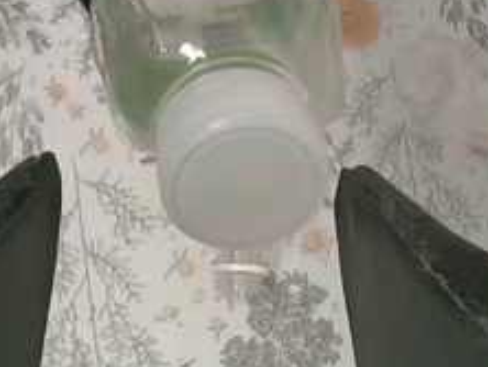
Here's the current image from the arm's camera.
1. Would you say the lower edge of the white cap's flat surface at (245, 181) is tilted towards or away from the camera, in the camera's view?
Away from the camera.
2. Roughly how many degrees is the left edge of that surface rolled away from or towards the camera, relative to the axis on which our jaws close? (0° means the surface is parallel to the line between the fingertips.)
Towards the camera by 5°.
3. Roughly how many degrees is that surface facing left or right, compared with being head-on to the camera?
Right by 9°.
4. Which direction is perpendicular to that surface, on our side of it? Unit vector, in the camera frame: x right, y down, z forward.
[0.12, 0.59, -0.80]
